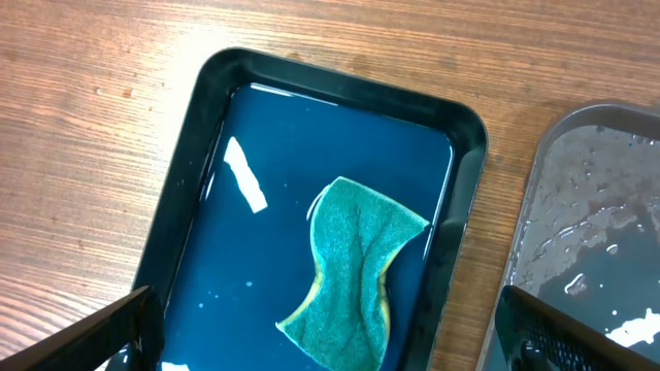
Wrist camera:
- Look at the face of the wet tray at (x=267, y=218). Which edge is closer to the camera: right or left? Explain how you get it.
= Normal (right, down, forward): (-0.08, -0.06, -1.00)
Result: right
